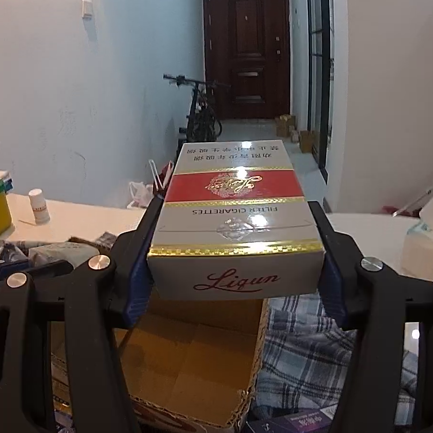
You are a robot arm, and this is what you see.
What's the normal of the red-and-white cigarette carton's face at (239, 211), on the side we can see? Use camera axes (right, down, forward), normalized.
[-0.07, -0.75, -0.66]
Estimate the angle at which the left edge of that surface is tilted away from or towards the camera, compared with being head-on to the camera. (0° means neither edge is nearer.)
2 degrees away from the camera
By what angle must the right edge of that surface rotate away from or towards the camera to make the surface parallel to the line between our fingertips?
Turn it 2 degrees away from the camera
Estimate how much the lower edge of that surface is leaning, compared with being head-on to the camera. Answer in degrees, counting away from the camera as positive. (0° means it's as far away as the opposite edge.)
-50
